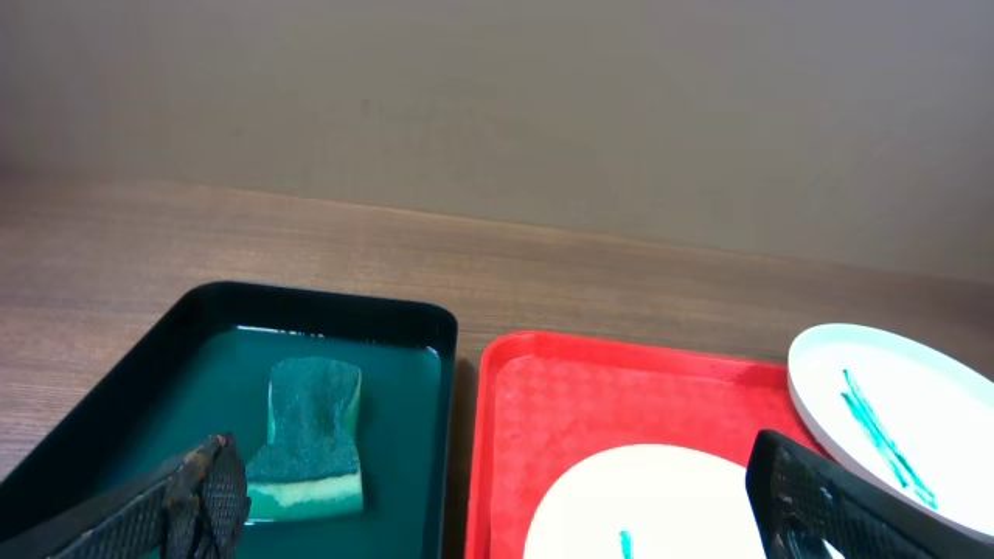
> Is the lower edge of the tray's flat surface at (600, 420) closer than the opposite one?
Yes
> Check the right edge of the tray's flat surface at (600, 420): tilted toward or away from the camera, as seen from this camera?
Away
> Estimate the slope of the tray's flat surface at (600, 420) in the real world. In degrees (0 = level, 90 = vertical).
1 degree
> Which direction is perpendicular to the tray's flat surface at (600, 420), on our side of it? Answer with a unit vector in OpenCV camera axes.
[0.15, -0.85, -0.50]
